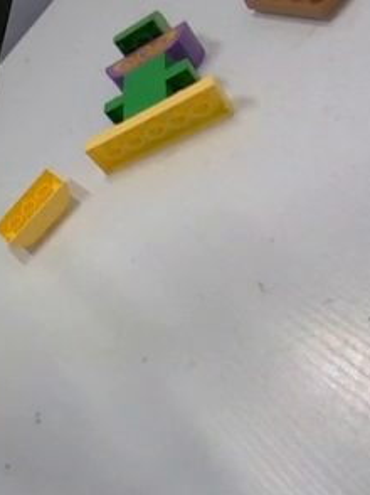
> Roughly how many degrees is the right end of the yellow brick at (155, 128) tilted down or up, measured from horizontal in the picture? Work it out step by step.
Ends: right (226, 91); left (91, 161)
Result: up by 27°
